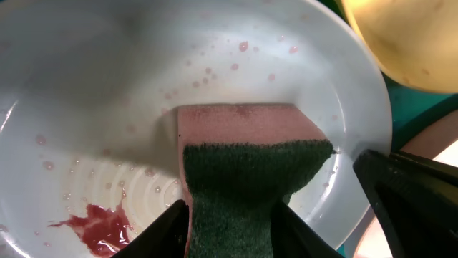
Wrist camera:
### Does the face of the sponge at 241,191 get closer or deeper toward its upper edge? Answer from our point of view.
closer

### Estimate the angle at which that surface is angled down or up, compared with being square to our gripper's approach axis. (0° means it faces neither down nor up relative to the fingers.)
2 degrees down

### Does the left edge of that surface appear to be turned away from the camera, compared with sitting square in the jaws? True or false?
false

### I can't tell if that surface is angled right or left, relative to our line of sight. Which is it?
right

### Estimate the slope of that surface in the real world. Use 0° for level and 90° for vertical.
4 degrees

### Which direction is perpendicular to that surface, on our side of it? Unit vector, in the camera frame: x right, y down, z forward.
x=0.18, y=0.46, z=-0.87

